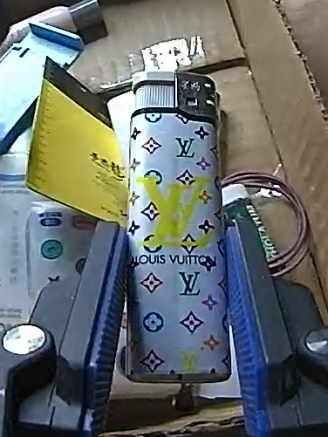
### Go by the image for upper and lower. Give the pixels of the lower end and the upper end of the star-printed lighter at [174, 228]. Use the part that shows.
[180, 383] and [169, 71]

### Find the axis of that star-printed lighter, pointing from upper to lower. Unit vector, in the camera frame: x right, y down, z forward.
[0.03, 0.97, -0.25]

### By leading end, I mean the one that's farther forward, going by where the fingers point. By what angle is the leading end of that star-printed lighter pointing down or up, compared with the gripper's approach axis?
Up by 48 degrees

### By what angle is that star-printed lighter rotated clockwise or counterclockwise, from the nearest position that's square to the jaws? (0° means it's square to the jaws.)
Counterclockwise by 3 degrees

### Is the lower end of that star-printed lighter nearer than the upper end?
Yes

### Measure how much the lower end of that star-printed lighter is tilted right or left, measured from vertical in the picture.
Right by 2 degrees

